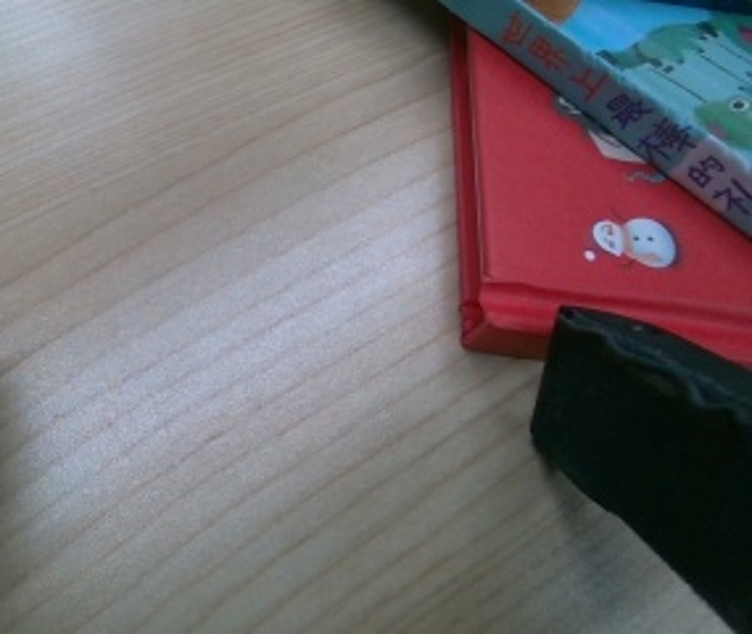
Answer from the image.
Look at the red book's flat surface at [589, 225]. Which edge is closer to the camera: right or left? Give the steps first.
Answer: Normal (right, down, forward): (0.26, -0.42, -0.87)
Result: The left edge
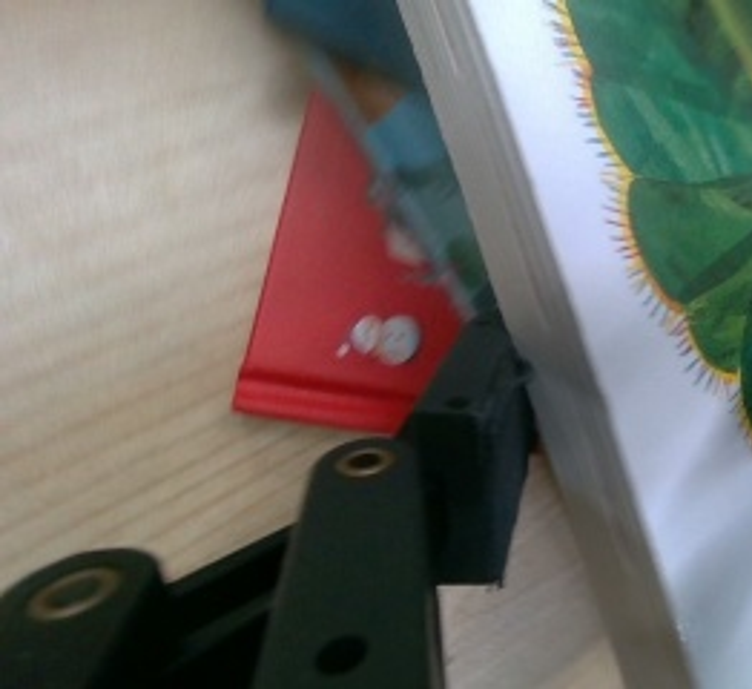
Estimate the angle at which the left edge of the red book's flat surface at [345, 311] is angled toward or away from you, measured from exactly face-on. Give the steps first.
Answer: Normal (right, down, forward): (0.10, 0.01, -0.99)
Result: Toward me by 4 deg
